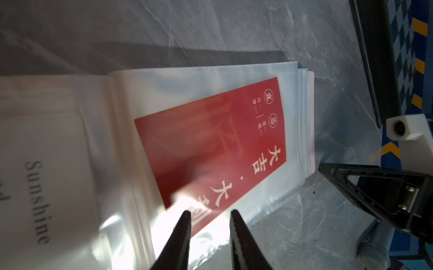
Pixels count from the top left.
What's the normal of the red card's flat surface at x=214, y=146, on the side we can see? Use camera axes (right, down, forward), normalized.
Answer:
x=0.56, y=0.10, z=-0.83
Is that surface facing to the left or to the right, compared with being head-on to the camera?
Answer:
To the right
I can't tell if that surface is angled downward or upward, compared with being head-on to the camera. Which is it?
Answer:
Downward
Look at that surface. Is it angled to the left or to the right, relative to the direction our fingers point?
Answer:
To the right
